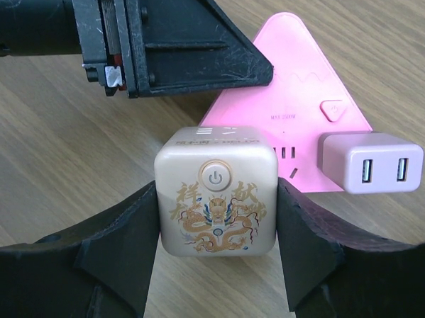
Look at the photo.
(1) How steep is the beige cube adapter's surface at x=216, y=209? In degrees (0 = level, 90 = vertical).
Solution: 20°
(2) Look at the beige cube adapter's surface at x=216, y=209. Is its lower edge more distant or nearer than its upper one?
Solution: more distant
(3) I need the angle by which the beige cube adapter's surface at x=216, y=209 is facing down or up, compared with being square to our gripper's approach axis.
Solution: 40° up
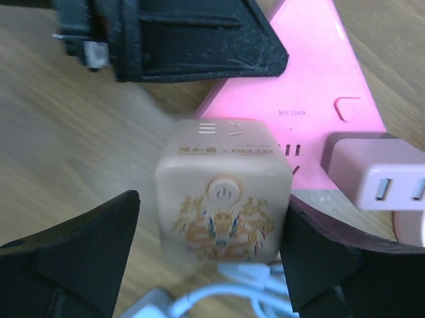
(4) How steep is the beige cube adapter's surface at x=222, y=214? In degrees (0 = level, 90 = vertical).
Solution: 16°
